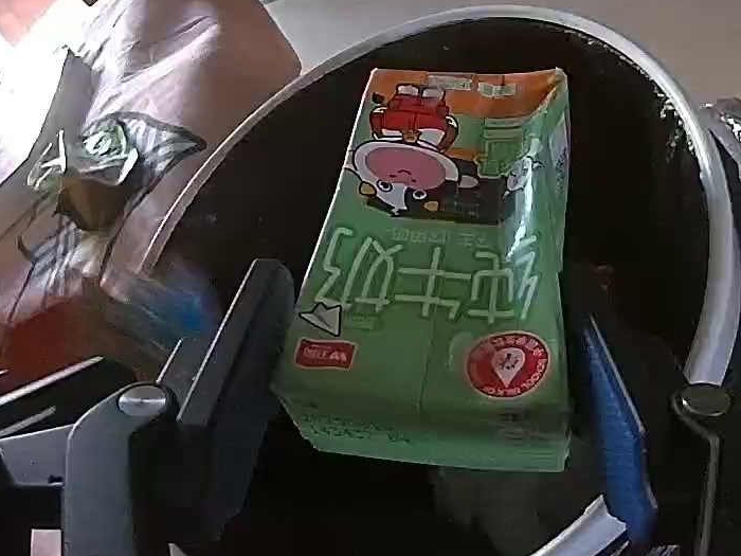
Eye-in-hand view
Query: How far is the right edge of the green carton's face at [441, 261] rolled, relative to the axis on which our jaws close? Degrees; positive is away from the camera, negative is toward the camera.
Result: -6
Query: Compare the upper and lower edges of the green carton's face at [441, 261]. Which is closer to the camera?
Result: Lower
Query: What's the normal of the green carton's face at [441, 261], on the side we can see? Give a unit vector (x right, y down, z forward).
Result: x=-0.15, y=-0.53, z=-0.83
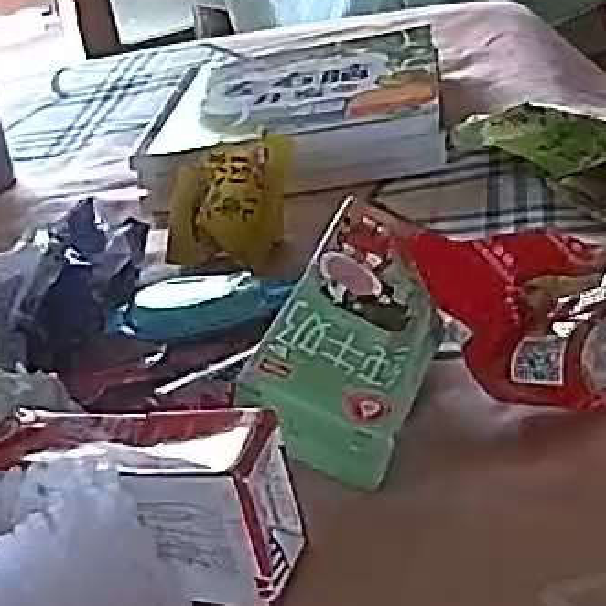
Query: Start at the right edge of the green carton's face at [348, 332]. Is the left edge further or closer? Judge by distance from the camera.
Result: Closer
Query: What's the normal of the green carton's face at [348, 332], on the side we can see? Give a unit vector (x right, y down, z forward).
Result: x=0.10, y=-0.60, z=-0.79
